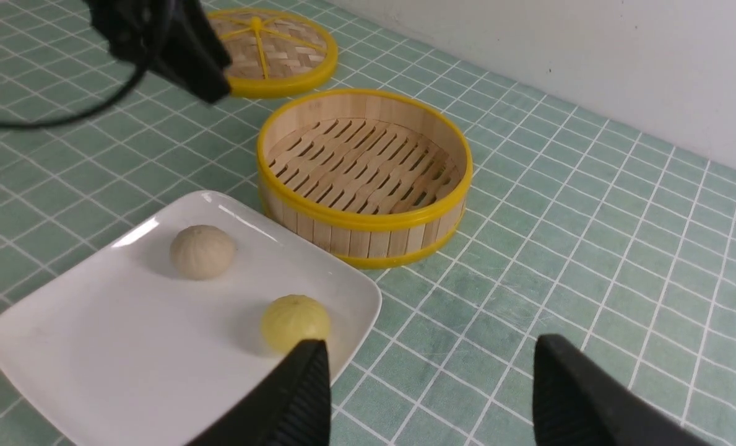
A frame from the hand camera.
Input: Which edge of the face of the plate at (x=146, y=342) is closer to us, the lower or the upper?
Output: Lower
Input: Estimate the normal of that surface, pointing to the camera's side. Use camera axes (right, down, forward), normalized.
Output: (0.10, -0.70, -0.70)
